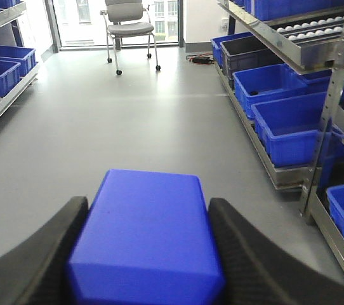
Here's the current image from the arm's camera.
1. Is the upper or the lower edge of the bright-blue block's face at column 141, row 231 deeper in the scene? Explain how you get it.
Normal (right, down, forward): x=0.05, y=-0.90, z=-0.43
Result: the upper edge
